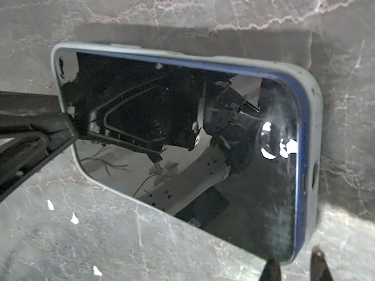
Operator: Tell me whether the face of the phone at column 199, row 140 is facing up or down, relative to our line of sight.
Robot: down
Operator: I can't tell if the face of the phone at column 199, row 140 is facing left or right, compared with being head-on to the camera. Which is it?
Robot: left
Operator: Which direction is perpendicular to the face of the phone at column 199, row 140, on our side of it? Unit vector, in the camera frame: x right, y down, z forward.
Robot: x=-0.72, y=0.30, z=-0.63
